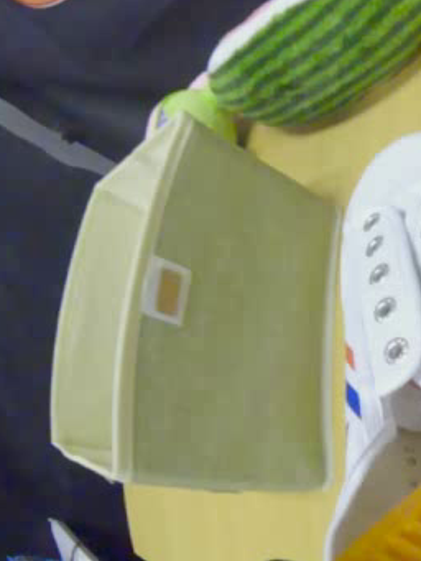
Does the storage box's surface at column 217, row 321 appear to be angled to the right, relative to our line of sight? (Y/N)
Y
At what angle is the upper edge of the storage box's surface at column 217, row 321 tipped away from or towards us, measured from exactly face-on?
Away by 8°
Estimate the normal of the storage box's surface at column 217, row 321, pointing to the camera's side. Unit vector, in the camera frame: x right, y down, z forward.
(0.49, -0.17, -0.86)
